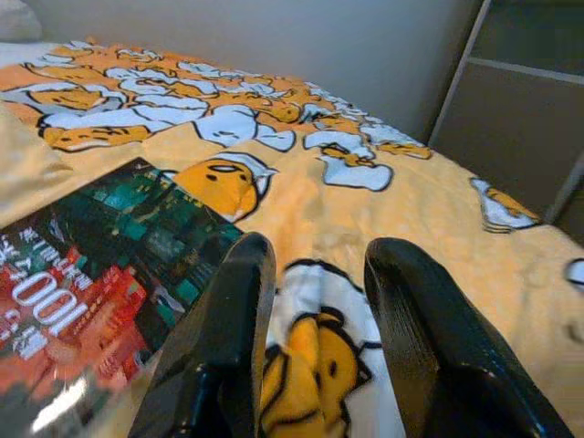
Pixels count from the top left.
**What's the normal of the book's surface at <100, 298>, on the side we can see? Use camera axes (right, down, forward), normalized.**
(0.26, -0.62, -0.74)

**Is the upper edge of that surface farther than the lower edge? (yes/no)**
yes

